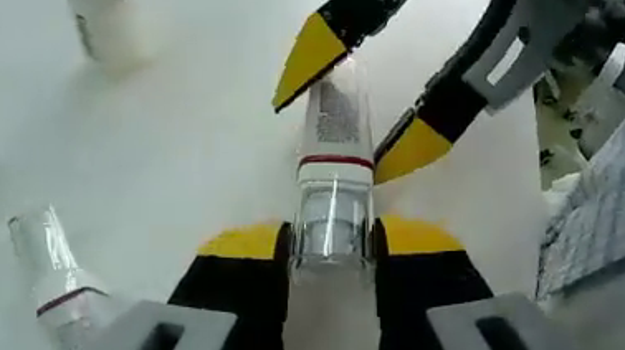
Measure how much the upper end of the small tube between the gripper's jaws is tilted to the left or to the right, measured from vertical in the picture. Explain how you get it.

Ends: upper (336, 59); lower (333, 282)
Result: Right by 1 deg.

